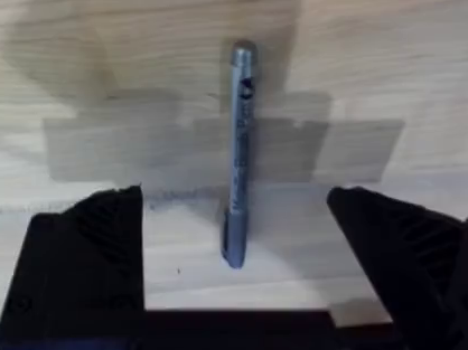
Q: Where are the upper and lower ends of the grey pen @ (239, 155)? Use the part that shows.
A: (246, 40) and (233, 267)
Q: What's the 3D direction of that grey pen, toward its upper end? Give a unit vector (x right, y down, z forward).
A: x=0.04, y=-0.79, z=-0.61
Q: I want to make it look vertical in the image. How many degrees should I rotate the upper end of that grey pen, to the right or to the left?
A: Turn it 3 degrees left
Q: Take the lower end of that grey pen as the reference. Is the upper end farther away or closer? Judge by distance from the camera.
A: Closer
